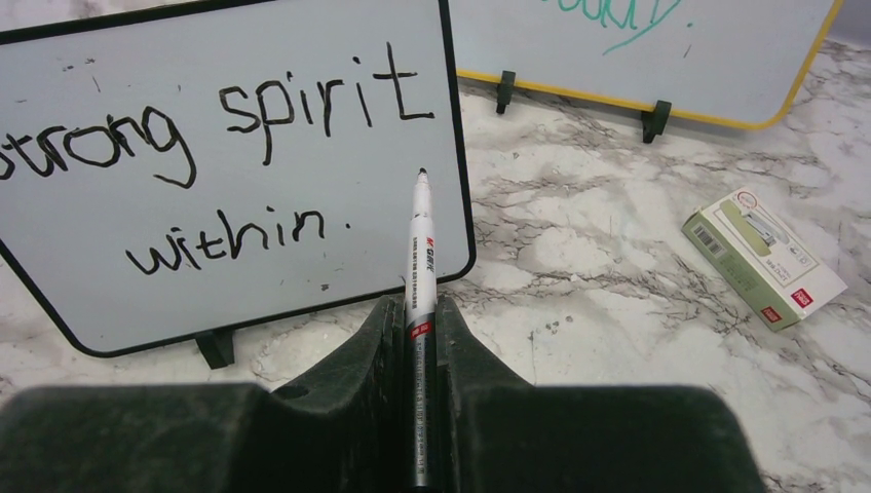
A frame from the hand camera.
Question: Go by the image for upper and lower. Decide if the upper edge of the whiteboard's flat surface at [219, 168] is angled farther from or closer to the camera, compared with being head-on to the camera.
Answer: closer

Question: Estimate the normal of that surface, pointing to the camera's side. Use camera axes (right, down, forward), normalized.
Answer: [0.20, 0.48, -0.85]

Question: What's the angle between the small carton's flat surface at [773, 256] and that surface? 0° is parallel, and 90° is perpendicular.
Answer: 54°

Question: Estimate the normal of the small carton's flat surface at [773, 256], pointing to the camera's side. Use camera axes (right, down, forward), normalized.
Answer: [-0.01, -0.41, -0.91]

